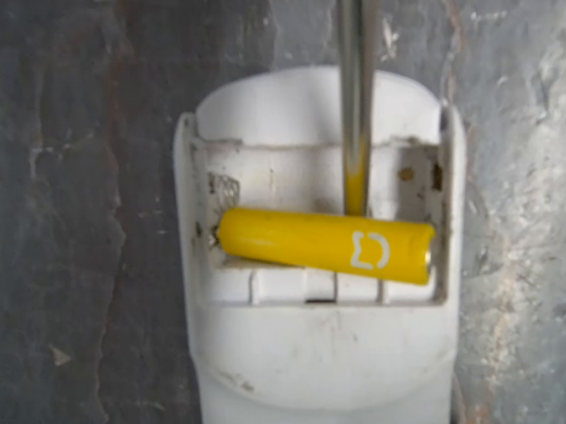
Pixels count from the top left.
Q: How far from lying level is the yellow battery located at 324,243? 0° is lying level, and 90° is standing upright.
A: 12°.
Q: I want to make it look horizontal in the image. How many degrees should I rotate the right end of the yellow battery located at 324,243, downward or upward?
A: Turn it 7° up.
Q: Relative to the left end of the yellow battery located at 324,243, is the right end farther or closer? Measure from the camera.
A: Closer.
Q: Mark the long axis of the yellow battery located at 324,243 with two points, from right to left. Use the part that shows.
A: 431,256 and 217,229
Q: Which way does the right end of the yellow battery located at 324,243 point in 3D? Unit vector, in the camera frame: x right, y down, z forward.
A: (0.93, 0.09, -0.37)
